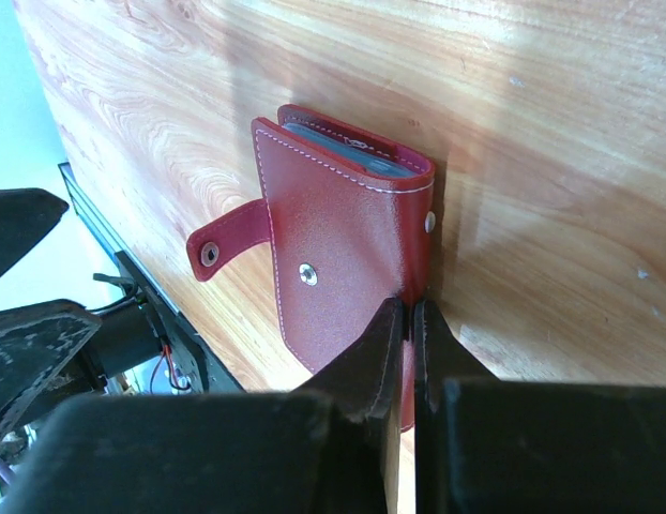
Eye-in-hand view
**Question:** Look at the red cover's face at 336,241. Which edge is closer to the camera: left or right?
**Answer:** Right.

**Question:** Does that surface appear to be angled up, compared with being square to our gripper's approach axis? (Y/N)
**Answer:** Y

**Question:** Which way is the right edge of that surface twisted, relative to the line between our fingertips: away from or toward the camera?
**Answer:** Toward.

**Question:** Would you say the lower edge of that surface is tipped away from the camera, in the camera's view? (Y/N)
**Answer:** Y

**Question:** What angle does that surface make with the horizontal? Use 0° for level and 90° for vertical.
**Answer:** 2°.

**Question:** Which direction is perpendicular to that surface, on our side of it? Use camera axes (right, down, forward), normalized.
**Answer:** (-0.77, 0.39, -0.51)

